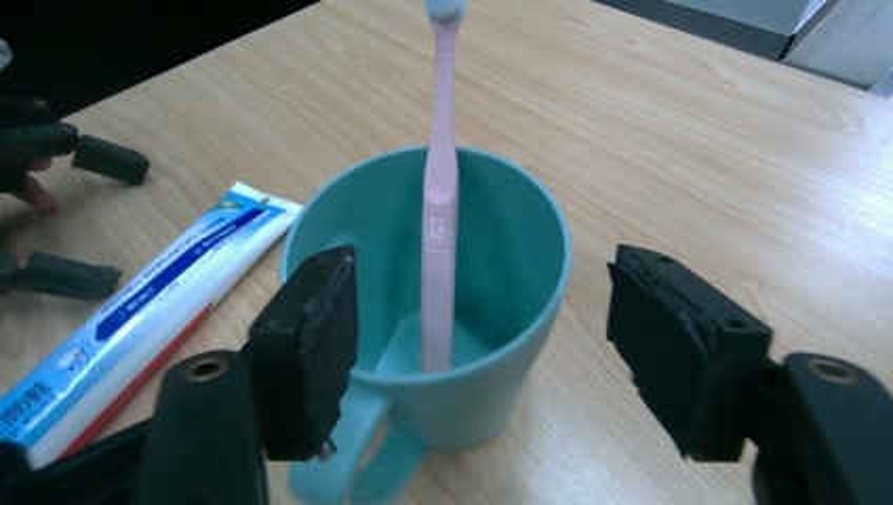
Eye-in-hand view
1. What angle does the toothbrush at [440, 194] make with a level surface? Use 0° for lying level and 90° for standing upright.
50 degrees.
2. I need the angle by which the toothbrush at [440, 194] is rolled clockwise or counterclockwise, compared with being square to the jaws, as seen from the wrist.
Clockwise by 2 degrees.
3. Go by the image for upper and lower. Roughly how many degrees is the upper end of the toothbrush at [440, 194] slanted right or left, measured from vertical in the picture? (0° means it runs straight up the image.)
Right by 2 degrees.
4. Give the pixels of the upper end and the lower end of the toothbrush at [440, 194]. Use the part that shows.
[447, 0] and [434, 371]
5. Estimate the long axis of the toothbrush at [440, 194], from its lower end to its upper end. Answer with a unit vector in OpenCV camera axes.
(0.04, -0.97, -0.23)
